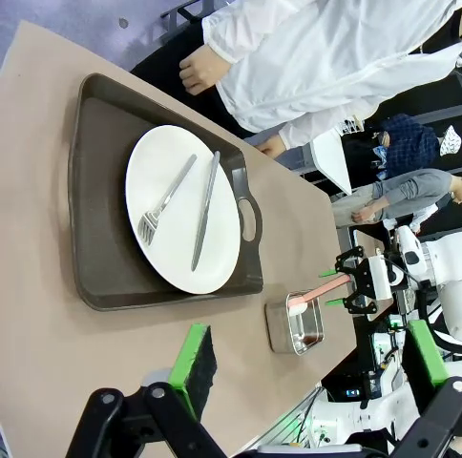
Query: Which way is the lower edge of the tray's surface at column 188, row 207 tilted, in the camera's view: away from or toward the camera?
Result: Toward
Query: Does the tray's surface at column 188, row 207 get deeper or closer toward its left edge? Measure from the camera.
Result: Closer
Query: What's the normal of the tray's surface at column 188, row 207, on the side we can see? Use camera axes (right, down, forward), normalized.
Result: x=0.78, y=-0.22, z=-0.58
